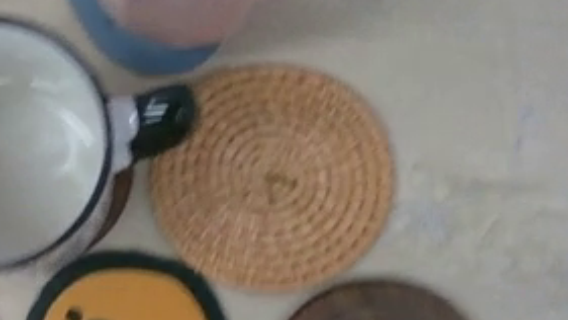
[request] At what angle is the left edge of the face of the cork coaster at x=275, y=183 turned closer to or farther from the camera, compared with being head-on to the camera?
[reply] 8° closer to the camera
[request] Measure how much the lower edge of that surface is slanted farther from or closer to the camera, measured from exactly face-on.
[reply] 7° closer to the camera
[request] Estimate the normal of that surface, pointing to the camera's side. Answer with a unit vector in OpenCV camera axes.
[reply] [0.14, -0.15, -0.98]
